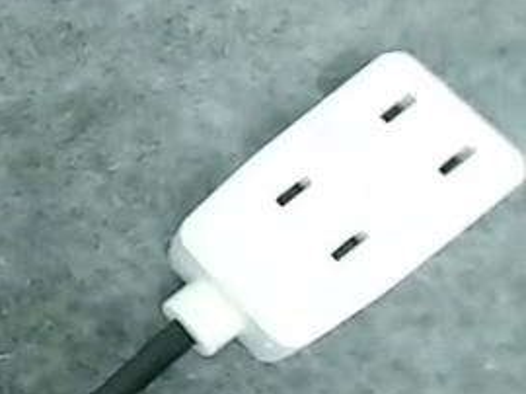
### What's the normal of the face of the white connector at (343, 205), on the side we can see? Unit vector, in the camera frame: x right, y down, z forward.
[0.16, -0.32, -0.93]

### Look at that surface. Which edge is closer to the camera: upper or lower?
Lower

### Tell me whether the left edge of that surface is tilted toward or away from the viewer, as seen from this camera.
Toward

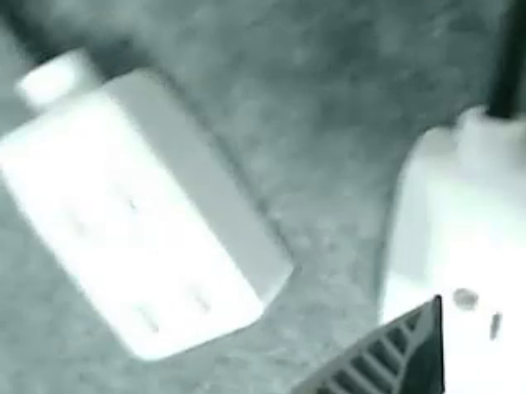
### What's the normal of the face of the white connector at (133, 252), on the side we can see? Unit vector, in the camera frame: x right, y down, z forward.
[-0.31, 0.39, -0.87]

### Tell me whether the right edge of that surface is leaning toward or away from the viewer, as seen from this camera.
Toward

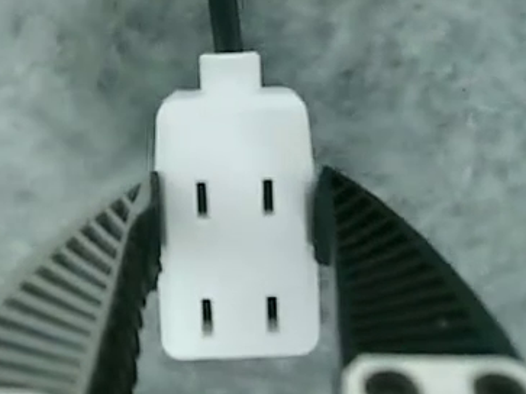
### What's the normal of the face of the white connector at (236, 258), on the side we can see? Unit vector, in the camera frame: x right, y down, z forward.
[0.03, 0.25, -0.97]

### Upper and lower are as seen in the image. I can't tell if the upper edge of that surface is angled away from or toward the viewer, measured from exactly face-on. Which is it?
Toward

